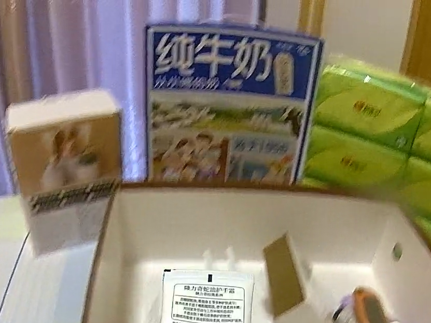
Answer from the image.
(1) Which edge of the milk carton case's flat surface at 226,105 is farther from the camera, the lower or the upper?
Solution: Lower.
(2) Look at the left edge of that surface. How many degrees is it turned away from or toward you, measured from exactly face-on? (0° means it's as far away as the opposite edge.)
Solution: Toward by 4 deg.
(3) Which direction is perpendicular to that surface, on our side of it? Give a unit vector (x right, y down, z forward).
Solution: (0.05, 0.41, -0.91)
